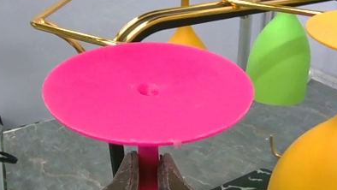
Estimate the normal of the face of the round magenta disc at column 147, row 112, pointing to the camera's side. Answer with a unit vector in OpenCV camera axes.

[0.02, -0.85, -0.52]

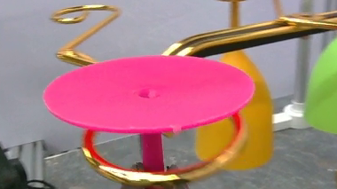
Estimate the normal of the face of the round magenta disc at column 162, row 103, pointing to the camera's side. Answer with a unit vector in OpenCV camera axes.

[-0.03, -0.93, -0.37]

